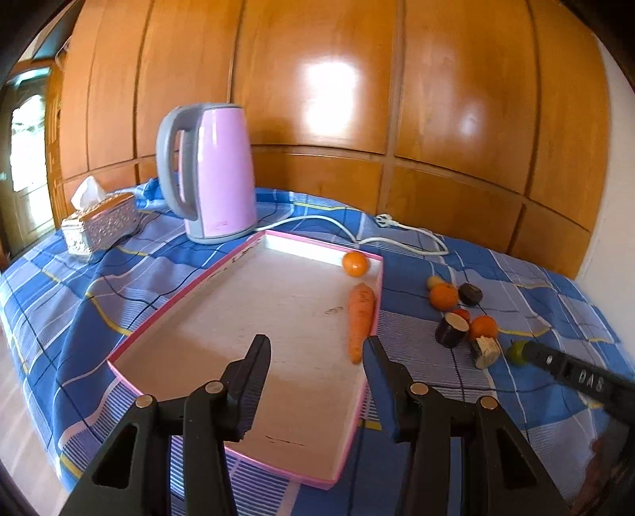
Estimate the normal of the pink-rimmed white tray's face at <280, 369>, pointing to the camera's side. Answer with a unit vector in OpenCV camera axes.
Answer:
x=0.11, y=-0.88, z=-0.46
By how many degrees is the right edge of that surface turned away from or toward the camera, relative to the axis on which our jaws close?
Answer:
away by 5°
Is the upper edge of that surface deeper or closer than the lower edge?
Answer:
deeper
